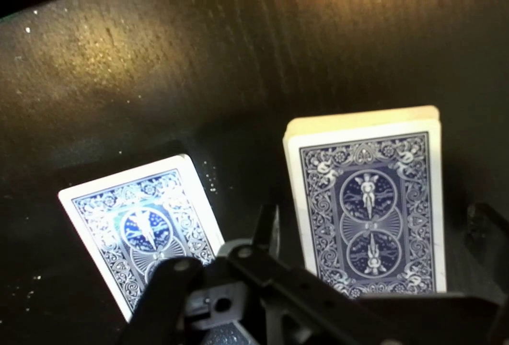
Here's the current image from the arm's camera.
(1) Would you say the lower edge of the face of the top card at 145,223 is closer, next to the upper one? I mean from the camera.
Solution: No
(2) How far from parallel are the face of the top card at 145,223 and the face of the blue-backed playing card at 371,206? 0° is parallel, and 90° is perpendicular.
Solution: 3°
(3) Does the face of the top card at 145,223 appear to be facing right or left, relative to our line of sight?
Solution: Left
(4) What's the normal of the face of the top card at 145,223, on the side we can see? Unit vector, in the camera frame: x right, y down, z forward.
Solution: (-0.15, 0.28, -0.95)
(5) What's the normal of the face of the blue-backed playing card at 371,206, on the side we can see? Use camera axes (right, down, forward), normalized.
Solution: (-0.19, 0.31, -0.93)
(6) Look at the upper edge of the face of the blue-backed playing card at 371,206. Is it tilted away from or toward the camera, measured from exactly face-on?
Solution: Toward
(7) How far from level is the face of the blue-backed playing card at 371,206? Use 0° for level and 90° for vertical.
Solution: 3°
